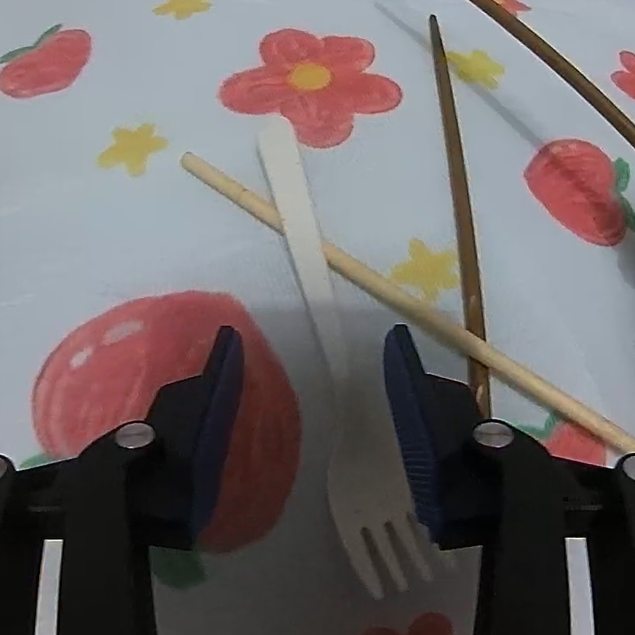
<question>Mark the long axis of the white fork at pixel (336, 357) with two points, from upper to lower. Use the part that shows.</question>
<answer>(273, 116) and (401, 592)</answer>
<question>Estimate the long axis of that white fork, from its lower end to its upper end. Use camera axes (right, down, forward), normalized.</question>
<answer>(-0.23, -0.91, 0.34)</answer>
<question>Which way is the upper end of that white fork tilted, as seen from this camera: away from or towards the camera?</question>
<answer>away</answer>
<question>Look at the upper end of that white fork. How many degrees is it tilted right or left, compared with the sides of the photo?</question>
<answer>15 deg left</answer>
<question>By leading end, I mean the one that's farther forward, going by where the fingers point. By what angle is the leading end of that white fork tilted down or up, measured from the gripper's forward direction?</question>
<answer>42 deg up</answer>
